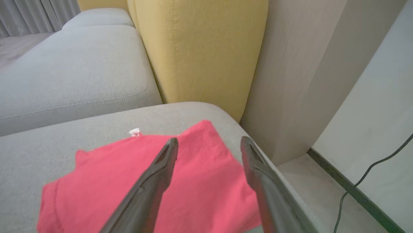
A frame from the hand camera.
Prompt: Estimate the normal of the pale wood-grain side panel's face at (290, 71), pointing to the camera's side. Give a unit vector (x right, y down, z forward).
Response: (-0.86, 0.26, -0.44)

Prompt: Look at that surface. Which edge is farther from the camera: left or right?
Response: Left.

